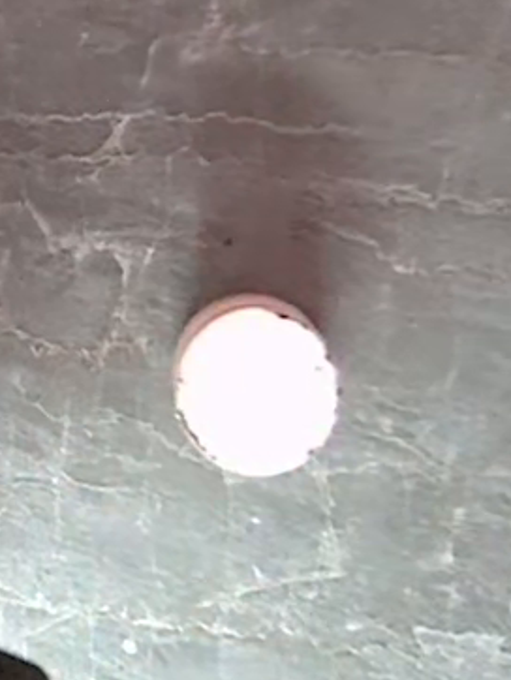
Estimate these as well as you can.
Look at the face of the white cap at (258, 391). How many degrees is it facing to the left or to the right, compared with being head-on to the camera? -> 1 deg right
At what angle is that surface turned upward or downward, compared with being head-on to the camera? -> 4 deg down
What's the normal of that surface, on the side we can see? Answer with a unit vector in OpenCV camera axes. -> x=0.01, y=0.04, z=-1.00
